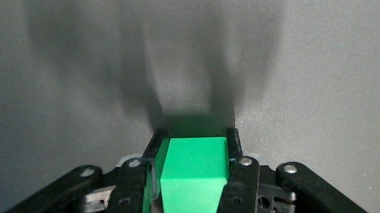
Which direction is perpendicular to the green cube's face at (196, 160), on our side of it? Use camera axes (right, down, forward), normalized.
x=-0.07, y=-0.85, z=-0.52
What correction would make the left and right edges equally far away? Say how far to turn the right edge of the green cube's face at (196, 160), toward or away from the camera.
Turn it 5° away from the camera
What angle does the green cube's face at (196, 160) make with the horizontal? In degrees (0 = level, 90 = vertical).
86°
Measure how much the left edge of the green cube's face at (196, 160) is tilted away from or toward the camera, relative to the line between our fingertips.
1° away
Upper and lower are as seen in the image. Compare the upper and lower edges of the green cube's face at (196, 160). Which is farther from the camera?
Upper
